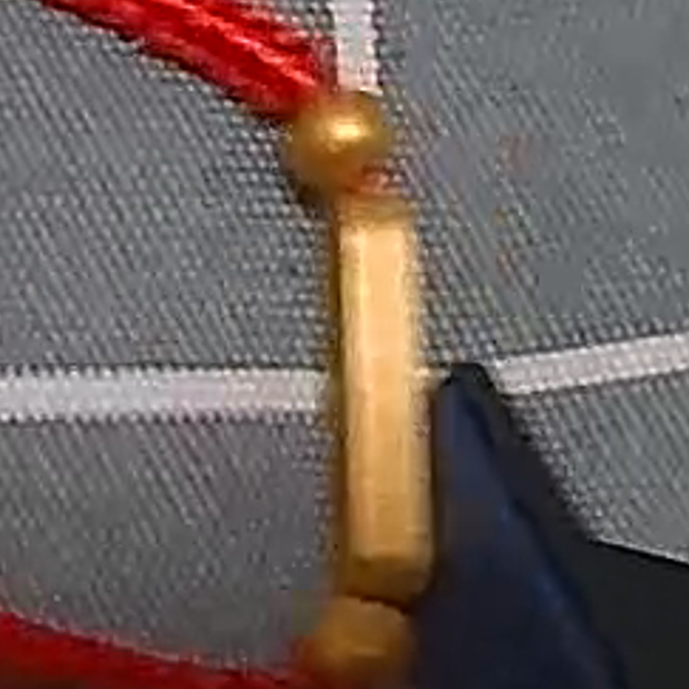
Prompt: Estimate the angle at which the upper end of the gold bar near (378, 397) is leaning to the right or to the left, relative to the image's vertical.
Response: left by 1°

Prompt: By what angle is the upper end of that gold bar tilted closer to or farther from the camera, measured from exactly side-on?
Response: farther by 14°

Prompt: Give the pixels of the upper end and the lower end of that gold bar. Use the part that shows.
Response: (371, 187) and (381, 606)

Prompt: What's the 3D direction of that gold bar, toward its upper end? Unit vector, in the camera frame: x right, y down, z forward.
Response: x=-0.03, y=-0.96, z=0.27

